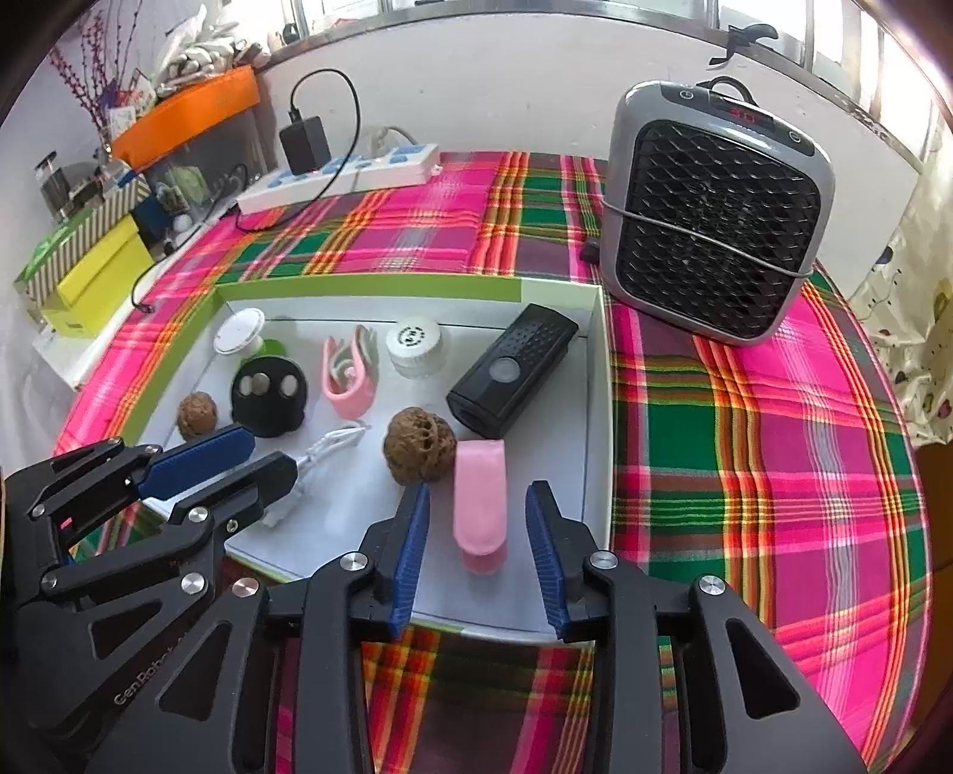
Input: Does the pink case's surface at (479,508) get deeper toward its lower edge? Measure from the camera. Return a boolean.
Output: False
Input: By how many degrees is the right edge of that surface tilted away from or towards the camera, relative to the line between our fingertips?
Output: Towards by 7 deg.
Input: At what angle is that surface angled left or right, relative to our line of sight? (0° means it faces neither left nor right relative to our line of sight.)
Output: Left by 6 deg.
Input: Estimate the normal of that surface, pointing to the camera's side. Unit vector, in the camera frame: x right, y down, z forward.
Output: (-0.11, -0.65, -0.75)
